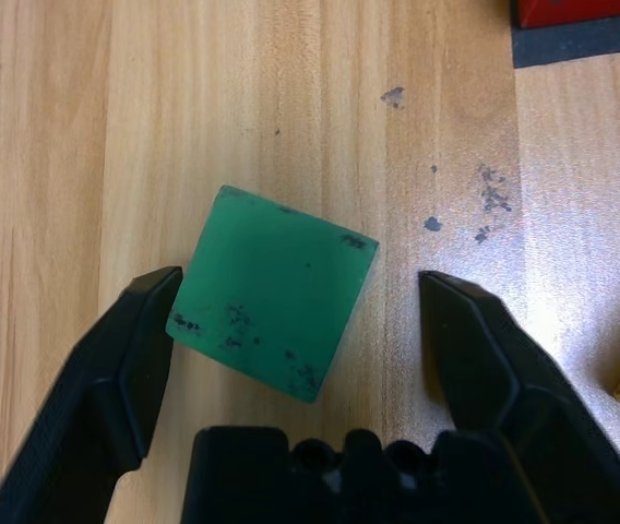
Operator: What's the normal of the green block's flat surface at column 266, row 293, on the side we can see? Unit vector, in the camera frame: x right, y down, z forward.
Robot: x=-0.15, y=-0.10, z=-0.98
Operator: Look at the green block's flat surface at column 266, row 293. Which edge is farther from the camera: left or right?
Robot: the left edge
